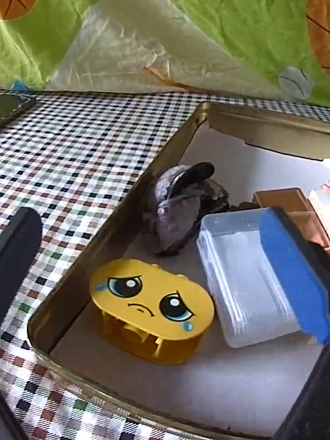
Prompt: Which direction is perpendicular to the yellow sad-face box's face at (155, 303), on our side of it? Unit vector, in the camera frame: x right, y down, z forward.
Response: [0.12, -0.75, -0.65]

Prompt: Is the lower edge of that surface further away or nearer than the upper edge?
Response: Nearer

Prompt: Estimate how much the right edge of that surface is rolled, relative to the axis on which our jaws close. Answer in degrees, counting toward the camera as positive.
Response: -5

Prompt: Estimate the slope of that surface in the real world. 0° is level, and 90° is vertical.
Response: 6 degrees

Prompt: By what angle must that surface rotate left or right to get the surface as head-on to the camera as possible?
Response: Turn it left by 7 degrees

